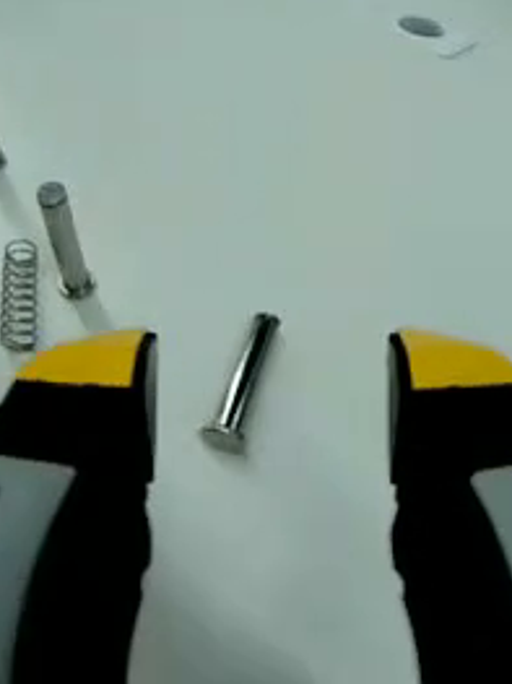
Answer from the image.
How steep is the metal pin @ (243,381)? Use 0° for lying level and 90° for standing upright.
6°
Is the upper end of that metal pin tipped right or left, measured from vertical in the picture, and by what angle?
Right by 19°
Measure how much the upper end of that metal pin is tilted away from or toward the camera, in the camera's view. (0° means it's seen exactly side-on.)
Away from the camera by 32°
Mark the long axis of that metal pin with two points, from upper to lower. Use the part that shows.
(267,312) and (219,448)
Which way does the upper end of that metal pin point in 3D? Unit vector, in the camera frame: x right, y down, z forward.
(0.26, -0.77, 0.59)
